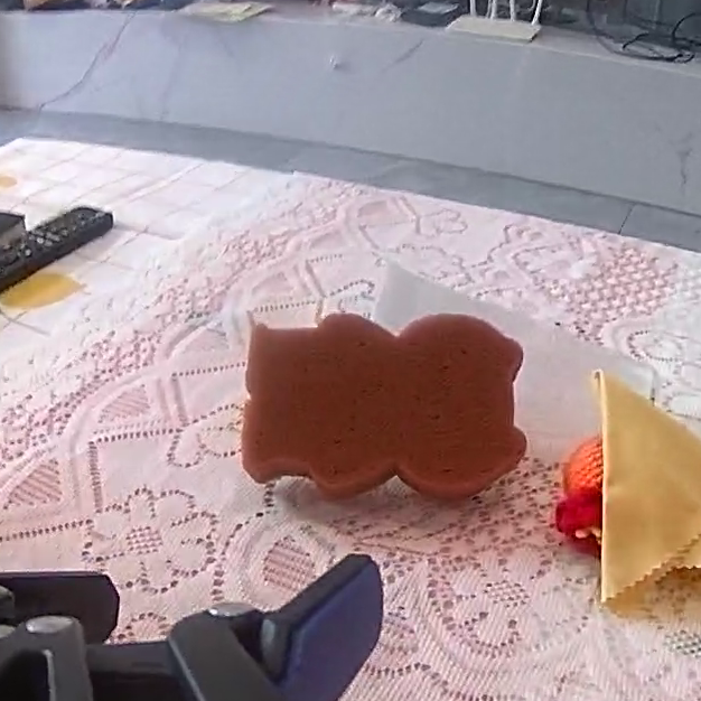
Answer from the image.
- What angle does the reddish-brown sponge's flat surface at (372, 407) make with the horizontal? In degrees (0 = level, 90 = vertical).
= 47°.
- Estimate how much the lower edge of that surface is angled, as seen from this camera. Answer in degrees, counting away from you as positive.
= -6
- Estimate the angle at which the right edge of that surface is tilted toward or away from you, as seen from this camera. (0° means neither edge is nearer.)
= Toward by 2°.
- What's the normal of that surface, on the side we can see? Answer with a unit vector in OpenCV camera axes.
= (-0.06, -0.18, -0.98)
